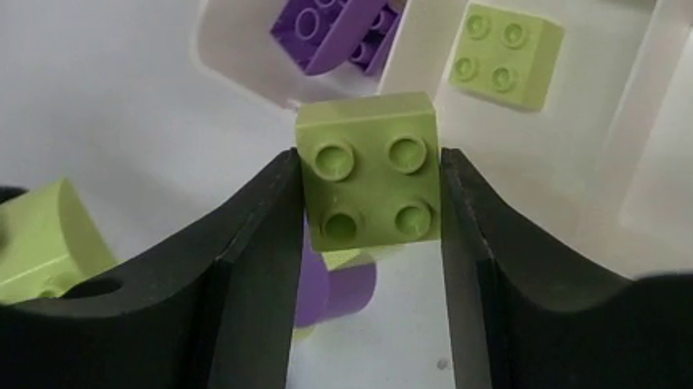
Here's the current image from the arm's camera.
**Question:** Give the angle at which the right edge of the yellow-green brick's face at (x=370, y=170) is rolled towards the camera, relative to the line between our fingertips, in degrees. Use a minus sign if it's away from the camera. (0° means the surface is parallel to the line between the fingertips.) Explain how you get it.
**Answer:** Normal (right, down, forward): [0.00, 0.46, -0.89]
Line between the fingertips: [1.00, 0.00, -0.08]
Result: -4

